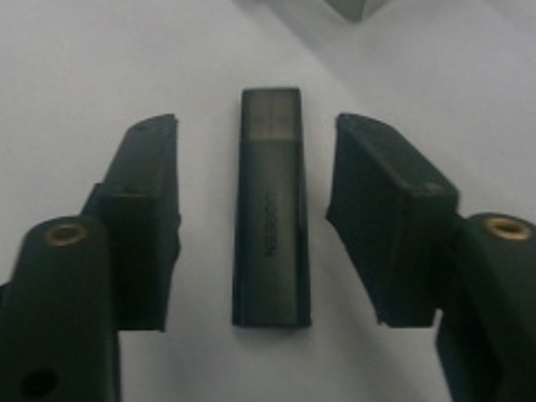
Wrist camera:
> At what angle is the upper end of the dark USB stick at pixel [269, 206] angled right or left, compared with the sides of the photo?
0 degrees
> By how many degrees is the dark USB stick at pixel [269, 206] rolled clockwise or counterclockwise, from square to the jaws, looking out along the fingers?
2 degrees clockwise
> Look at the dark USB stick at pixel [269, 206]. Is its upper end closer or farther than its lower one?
farther
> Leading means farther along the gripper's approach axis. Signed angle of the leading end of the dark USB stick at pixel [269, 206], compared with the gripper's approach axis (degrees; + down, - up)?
-53
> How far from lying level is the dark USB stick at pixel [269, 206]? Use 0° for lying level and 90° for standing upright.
1 degree
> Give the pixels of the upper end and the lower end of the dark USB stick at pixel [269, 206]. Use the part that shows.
[269, 89] and [270, 327]
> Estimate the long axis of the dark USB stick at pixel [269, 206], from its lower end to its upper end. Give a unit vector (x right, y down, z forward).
x=0.00, y=-0.97, z=0.25
